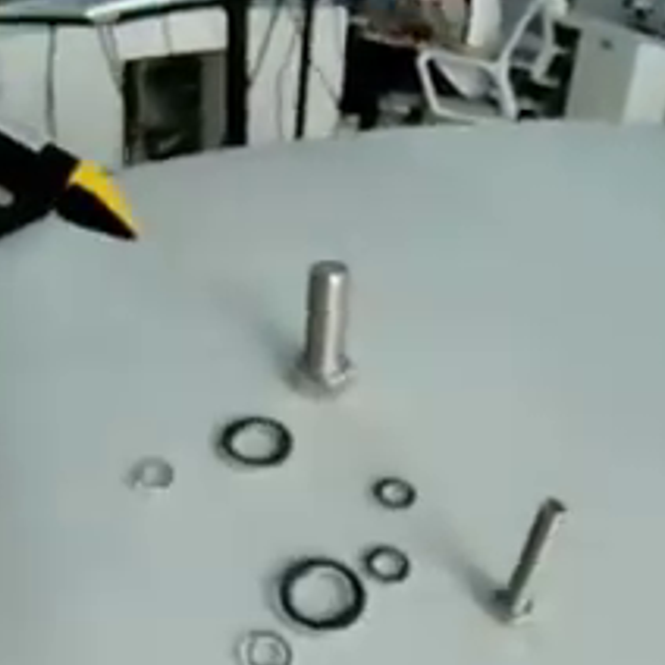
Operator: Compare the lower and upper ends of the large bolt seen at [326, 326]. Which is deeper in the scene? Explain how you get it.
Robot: Ends: lower [323, 390]; upper [328, 262]
Axis, upper to lower (right, down, forward): x=-0.04, y=0.85, z=0.52
Result: Lower
